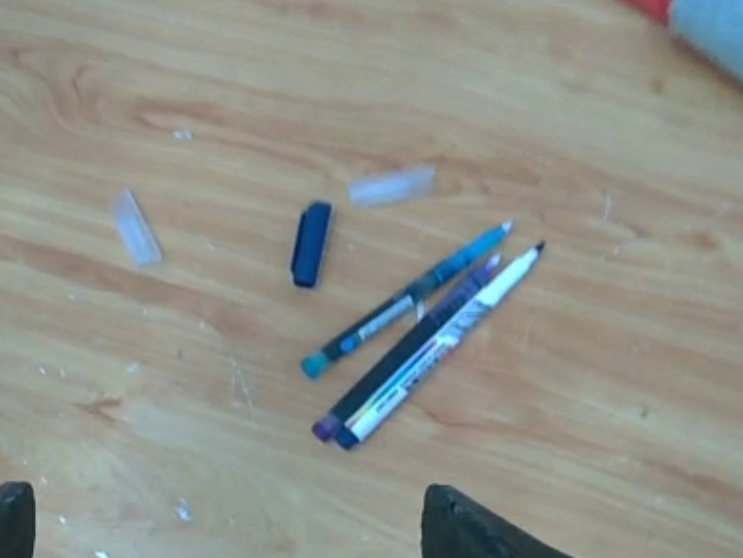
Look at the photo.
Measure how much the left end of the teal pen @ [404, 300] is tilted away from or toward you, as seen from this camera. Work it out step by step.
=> Ends: left [305, 373]; right [511, 222]
Axis, right to left (right, down, forward): (-0.78, 0.56, -0.28)
Result: toward me by 18 degrees
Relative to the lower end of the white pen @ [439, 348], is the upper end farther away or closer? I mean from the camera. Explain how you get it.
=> Ends: upper [543, 242]; lower [342, 446]
Axis, lower to upper (right, down, forward): (0.67, -0.67, 0.31)
Result: farther away
